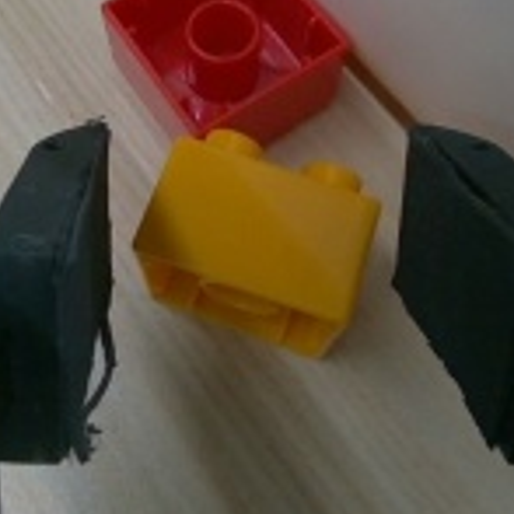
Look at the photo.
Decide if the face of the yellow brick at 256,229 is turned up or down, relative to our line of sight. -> up
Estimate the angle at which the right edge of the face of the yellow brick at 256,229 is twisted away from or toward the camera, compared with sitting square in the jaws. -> toward by 2°
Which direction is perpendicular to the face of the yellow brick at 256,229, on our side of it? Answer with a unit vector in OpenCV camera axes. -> [0.05, -0.28, -0.96]
